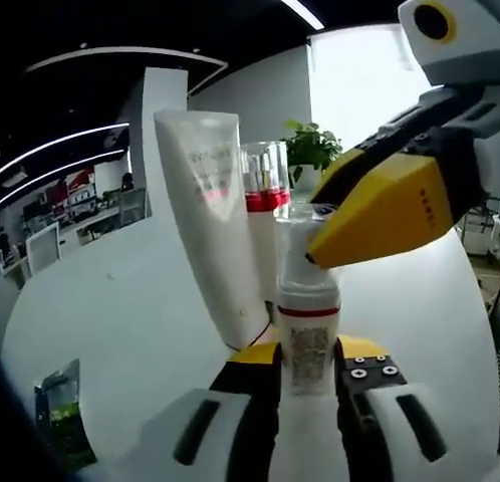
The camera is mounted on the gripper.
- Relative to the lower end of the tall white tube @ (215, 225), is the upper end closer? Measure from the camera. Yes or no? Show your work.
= Ends: upper (198, 103); lower (252, 344)
Axis, lower to upper (right, down, forward): (-0.20, -0.93, -0.31)
Result: yes
